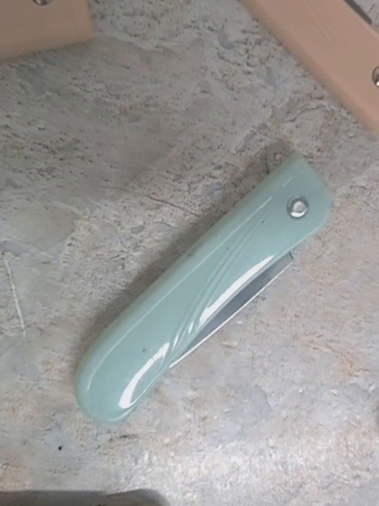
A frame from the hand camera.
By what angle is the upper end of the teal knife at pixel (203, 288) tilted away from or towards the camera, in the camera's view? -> 5° towards
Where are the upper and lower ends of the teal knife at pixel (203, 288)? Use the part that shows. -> (316, 175) and (82, 409)
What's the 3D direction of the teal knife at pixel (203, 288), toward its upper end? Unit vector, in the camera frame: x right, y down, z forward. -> (0.73, -0.68, -0.06)
